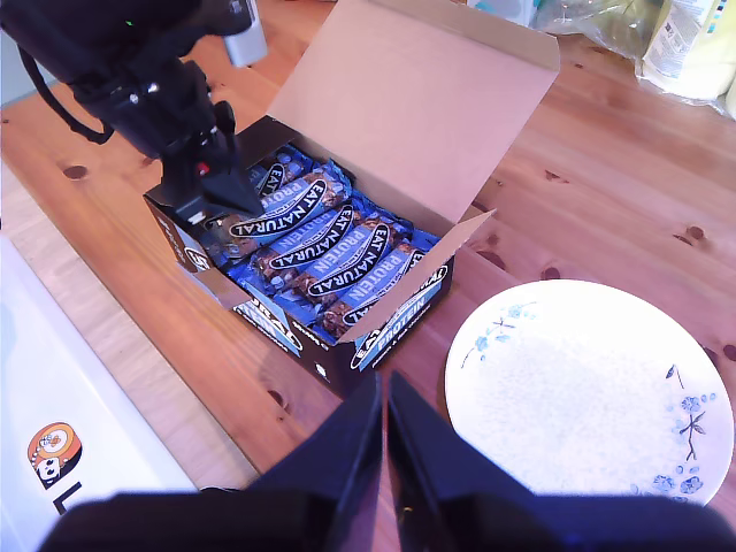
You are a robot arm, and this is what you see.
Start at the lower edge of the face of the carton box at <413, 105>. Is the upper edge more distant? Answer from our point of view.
yes

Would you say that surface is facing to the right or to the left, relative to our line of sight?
to the left

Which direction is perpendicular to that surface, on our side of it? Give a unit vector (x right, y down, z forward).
(-0.40, -0.20, -0.89)

